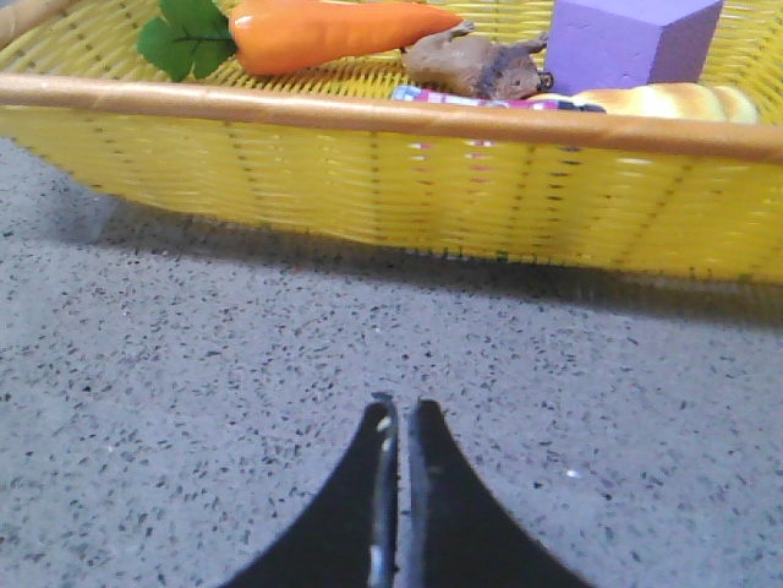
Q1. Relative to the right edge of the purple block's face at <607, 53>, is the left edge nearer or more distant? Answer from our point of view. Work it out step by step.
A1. Normal (right, down, forward): x=-0.71, y=0.42, z=-0.57
Result: more distant

